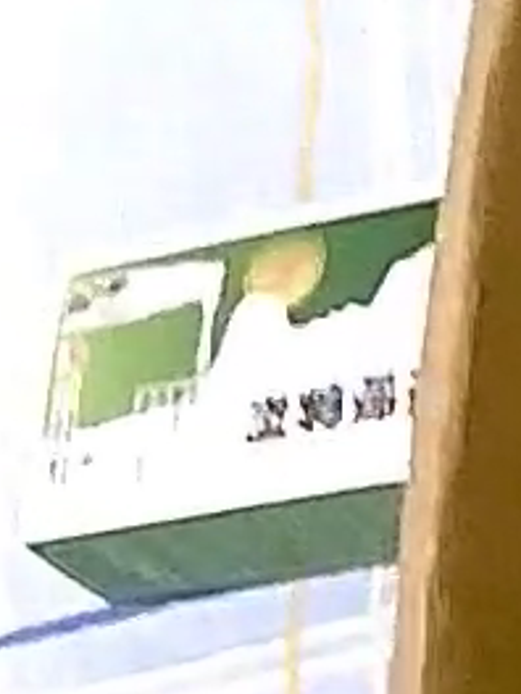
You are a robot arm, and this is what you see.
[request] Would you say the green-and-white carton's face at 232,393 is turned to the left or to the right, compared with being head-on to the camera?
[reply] to the left
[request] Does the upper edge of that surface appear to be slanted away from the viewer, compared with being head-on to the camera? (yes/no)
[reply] yes
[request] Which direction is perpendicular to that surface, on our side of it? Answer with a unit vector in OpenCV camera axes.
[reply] x=-0.46, y=-0.45, z=-0.77
